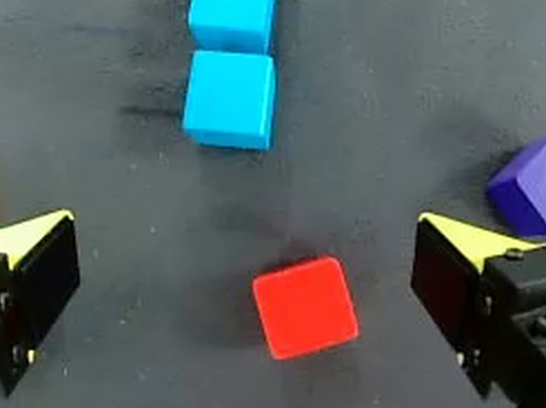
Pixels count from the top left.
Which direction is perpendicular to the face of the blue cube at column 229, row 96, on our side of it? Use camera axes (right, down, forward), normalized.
[-0.01, -0.08, -1.00]
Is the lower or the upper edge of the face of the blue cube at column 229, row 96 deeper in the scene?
the upper edge
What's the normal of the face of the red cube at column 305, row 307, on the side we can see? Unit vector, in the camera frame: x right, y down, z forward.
[-0.01, -0.08, -1.00]
